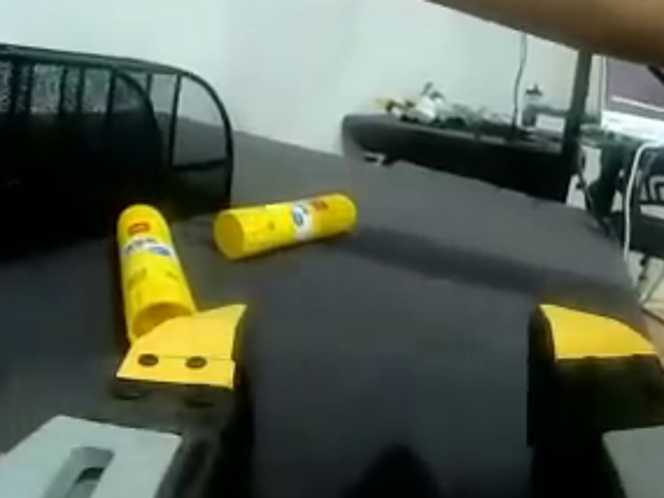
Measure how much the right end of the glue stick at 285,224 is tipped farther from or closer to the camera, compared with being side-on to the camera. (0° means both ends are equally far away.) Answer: farther by 44 degrees
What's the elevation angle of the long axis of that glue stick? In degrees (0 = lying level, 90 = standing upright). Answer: 0 degrees
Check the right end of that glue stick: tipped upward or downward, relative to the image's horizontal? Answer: up
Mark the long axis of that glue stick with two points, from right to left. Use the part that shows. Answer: 356,210 and 214,236
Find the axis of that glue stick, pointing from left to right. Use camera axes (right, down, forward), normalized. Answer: (0.65, -0.19, 0.74)
